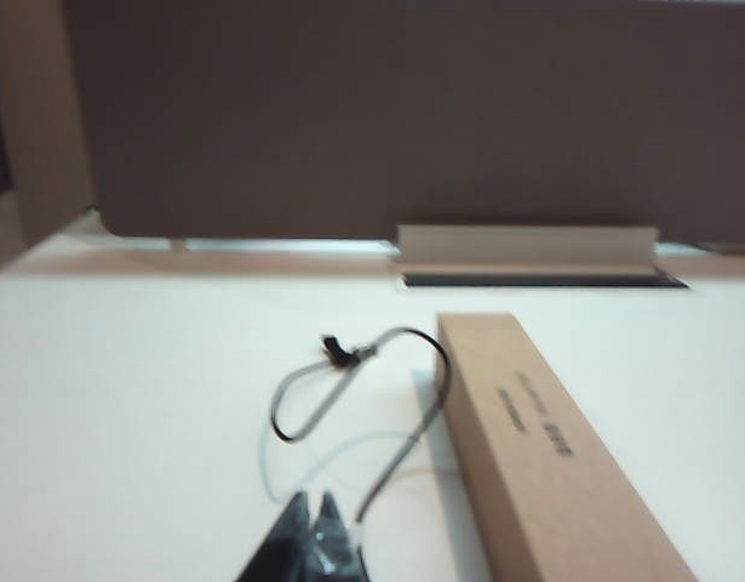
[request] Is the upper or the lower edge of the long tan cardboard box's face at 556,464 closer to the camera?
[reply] Lower.
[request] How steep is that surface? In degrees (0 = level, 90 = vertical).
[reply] 1°.
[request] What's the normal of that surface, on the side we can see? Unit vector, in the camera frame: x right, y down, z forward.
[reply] (0.01, -0.93, -0.38)
